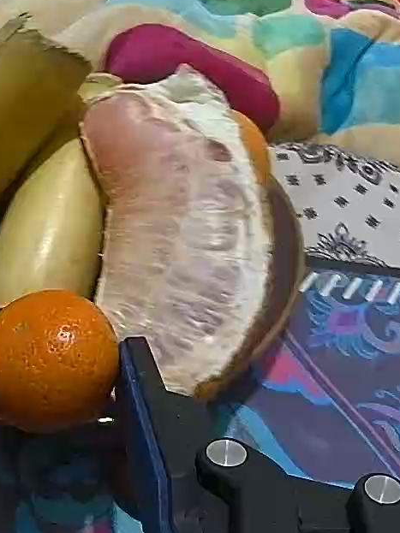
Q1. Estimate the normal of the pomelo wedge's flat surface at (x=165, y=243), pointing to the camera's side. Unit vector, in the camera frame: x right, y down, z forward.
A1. x=-0.29, y=-0.41, z=-0.87

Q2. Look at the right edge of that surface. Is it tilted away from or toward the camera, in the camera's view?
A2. toward

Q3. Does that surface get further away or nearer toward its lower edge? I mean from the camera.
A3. nearer

